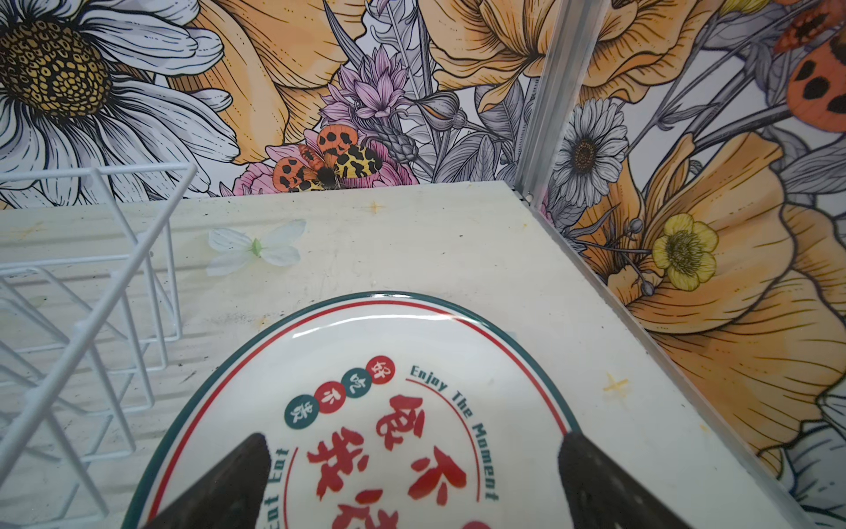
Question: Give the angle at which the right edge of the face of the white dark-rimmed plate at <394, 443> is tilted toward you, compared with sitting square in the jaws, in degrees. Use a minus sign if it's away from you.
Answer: -1

